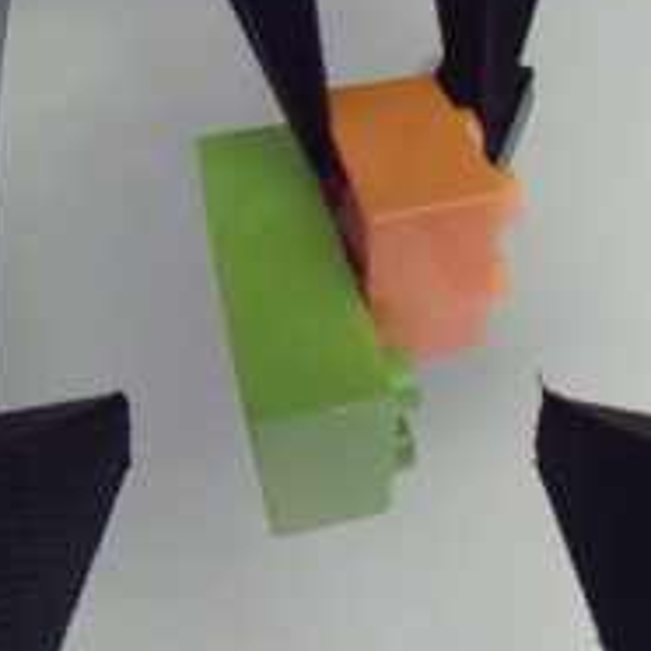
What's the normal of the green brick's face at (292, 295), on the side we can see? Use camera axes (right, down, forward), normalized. x=-0.04, y=-0.57, z=-0.82
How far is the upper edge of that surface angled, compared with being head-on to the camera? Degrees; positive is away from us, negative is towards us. 37
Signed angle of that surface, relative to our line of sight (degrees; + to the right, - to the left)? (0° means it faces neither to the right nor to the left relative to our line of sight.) -5
